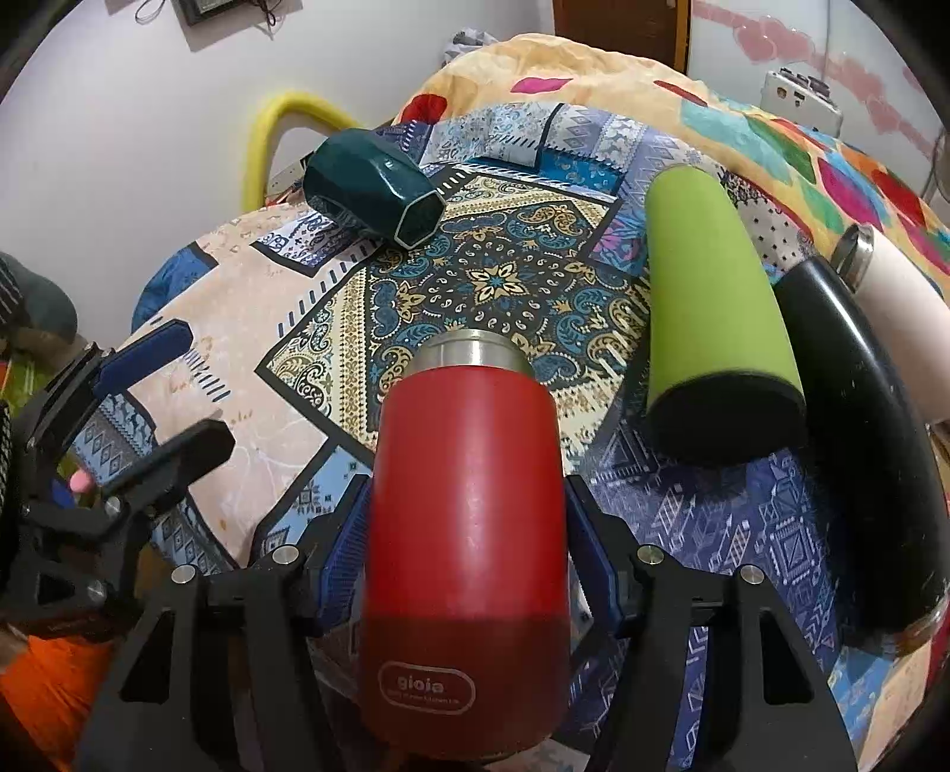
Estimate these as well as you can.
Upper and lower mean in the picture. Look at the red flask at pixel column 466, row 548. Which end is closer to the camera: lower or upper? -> lower
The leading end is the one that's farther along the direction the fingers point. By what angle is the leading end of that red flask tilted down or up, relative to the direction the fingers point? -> 44 degrees up
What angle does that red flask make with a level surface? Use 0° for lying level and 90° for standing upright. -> 0 degrees
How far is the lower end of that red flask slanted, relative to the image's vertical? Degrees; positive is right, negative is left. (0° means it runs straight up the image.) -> 0
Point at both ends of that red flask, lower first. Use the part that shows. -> column 466, row 759 and column 466, row 330
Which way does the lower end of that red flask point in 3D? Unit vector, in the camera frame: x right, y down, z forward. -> (0.01, 0.84, -0.53)
